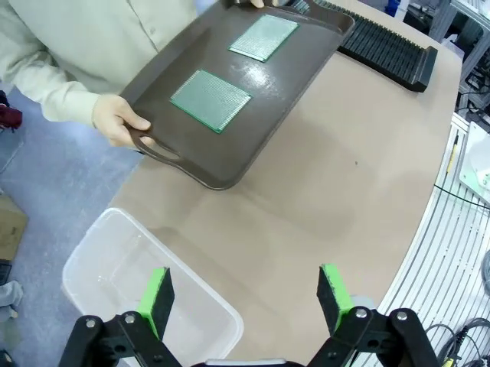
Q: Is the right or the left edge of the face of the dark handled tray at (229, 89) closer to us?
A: right
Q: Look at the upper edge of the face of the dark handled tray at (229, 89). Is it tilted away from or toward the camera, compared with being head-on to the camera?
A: away
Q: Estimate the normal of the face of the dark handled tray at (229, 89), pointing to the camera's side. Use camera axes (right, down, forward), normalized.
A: [-0.21, -0.32, -0.92]
